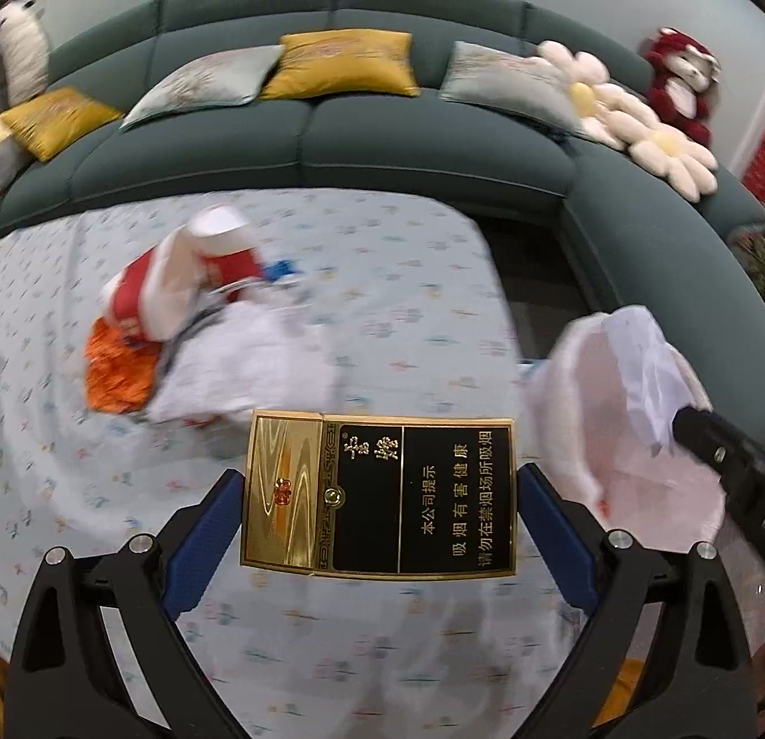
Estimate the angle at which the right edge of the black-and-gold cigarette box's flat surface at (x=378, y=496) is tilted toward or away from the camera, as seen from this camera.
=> 1° toward
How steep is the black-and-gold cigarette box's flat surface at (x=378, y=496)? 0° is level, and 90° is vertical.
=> 10°
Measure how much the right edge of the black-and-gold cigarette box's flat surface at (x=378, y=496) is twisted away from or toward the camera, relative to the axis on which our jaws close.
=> 2° toward
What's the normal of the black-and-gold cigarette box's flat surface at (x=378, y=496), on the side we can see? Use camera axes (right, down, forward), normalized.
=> [-0.01, -0.41, -0.91]
